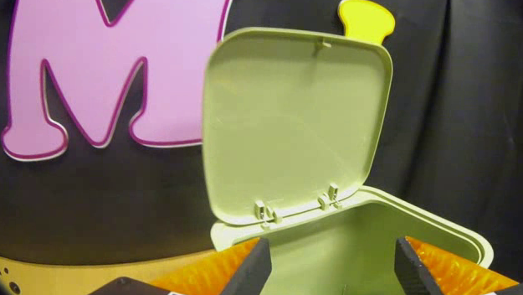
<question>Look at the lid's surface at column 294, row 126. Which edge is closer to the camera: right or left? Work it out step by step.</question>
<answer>Normal (right, down, forward): (0.38, 0.39, -0.84)
Result: the left edge</answer>
